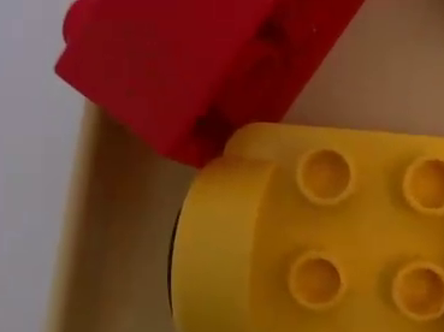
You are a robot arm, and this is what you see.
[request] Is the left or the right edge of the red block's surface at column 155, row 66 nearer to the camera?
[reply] Right.
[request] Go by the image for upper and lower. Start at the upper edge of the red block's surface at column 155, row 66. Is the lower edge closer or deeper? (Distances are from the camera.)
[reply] Closer.
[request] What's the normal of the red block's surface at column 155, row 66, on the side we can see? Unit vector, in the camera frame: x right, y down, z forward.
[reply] [-0.35, -0.09, -0.93]
